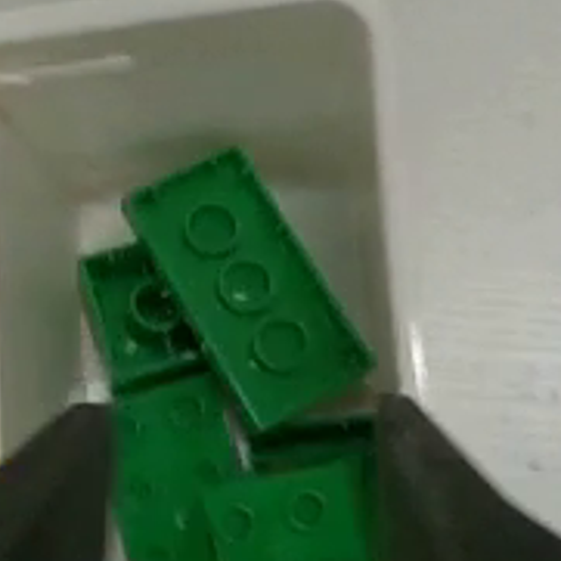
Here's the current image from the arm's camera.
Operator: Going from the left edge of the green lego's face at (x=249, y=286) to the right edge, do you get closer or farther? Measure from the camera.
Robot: Farther.
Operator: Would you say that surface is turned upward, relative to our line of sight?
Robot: Yes.
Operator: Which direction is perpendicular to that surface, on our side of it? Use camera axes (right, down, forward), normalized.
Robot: x=0.27, y=-0.29, z=-0.92
